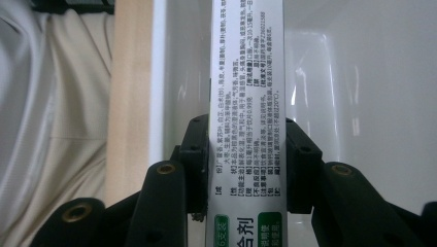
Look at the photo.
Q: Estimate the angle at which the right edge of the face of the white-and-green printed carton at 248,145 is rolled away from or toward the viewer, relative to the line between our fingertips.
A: toward by 2 degrees
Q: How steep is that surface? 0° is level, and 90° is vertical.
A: 4 degrees
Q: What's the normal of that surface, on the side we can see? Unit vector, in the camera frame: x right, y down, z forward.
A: (-0.02, -0.20, -0.98)
